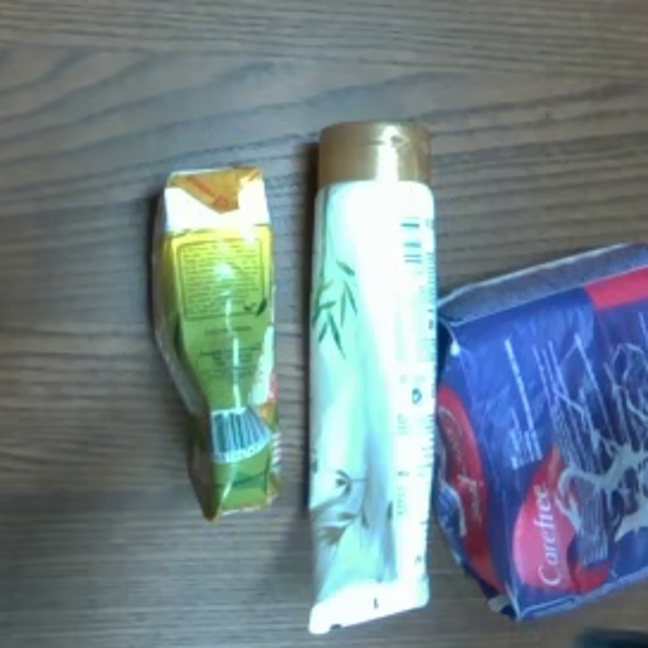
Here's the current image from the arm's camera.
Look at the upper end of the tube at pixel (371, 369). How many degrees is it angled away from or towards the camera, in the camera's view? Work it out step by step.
Ends: upper (374, 122); lower (366, 637)
Axis, lower to upper (right, down, forward): x=0.02, y=-1.00, z=-0.04
Result: 6° towards
